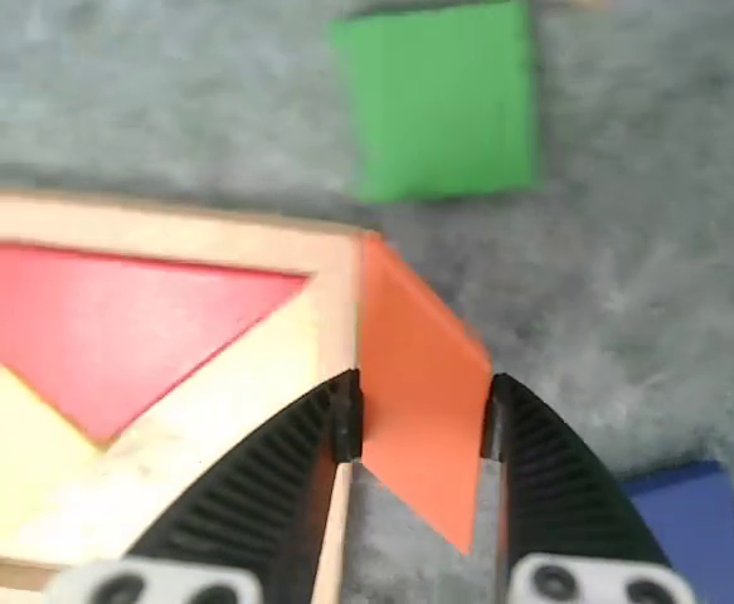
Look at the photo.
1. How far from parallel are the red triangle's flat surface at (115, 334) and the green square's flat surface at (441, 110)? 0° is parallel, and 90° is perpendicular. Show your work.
Normal (right, down, forward): [-0.05, 0.36, -0.93]
Other normal: [-0.10, 0.31, -0.94]
Result: 4°
